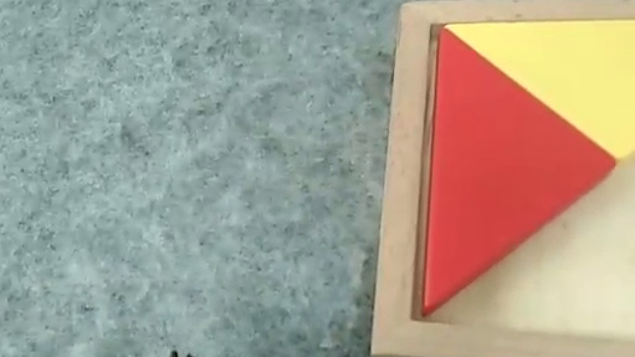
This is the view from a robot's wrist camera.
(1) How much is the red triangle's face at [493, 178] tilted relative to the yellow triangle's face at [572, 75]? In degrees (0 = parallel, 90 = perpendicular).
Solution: 1 degree
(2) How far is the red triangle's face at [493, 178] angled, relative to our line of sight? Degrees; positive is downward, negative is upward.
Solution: -30
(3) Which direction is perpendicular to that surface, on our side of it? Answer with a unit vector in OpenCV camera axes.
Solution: x=-0.07, y=-0.50, z=-0.86
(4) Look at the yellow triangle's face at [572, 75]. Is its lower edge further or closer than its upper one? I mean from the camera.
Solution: closer
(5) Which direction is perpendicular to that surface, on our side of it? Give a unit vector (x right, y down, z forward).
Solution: x=-0.07, y=-0.47, z=-0.88
